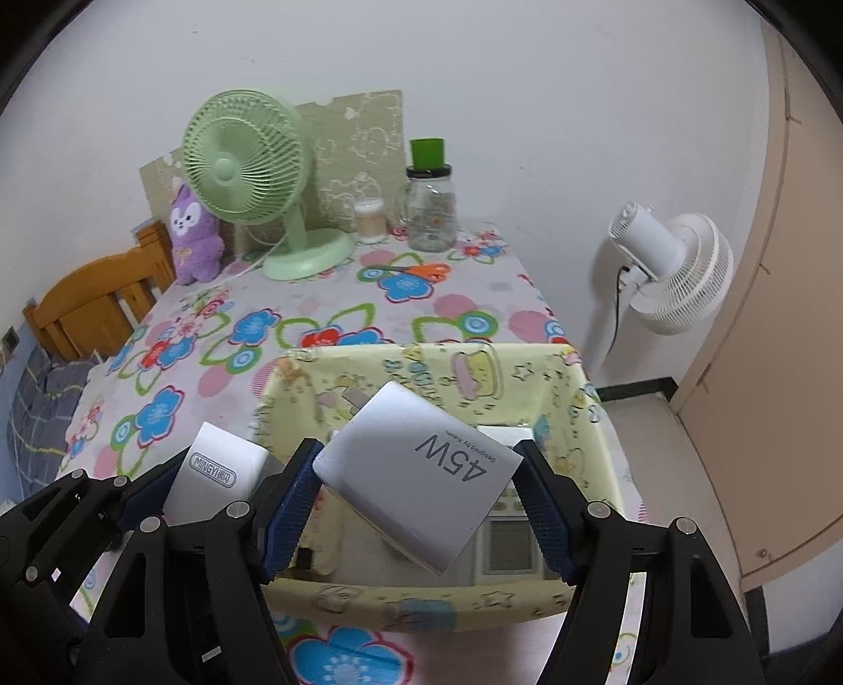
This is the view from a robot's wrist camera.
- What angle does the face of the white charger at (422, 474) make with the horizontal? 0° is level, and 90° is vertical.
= 6 degrees
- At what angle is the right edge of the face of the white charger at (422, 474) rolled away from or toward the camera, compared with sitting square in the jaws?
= 4 degrees toward
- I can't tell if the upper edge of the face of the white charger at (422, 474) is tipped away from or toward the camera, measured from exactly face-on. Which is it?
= away
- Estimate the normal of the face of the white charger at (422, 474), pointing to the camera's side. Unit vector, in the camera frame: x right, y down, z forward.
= [-0.06, -0.68, -0.73]
